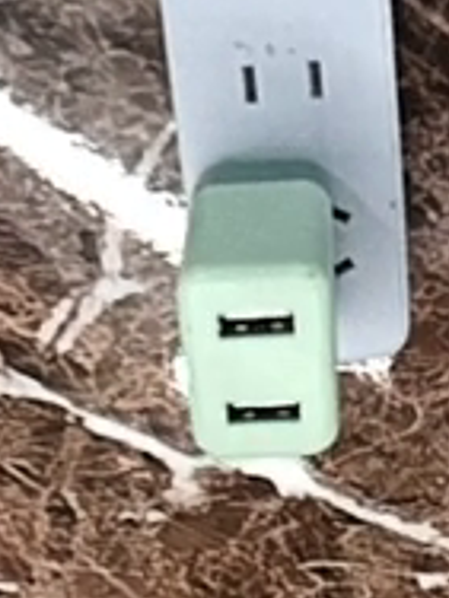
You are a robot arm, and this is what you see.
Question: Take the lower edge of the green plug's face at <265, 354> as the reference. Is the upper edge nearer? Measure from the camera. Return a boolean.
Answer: True

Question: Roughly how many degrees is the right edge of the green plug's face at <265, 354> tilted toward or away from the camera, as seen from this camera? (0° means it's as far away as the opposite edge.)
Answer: 3° toward

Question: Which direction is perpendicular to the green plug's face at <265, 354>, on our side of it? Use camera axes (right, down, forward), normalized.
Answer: (-0.07, 0.50, -0.86)

